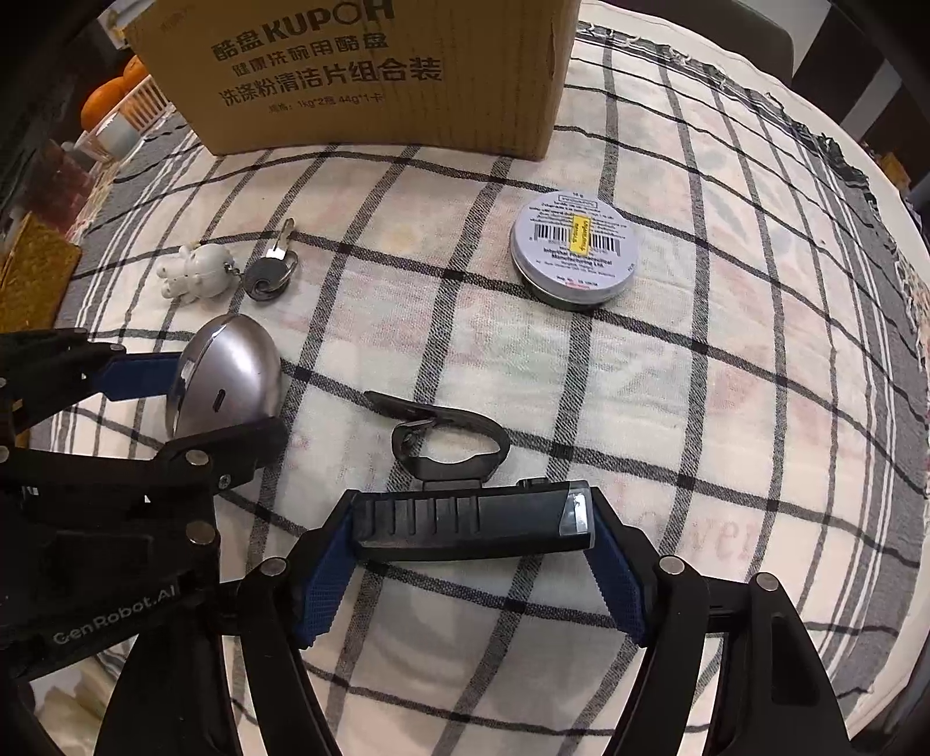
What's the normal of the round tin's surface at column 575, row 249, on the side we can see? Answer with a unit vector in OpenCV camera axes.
[-0.05, -0.26, -0.97]
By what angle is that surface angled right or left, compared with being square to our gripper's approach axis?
3° left
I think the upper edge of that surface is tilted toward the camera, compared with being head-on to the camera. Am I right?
no
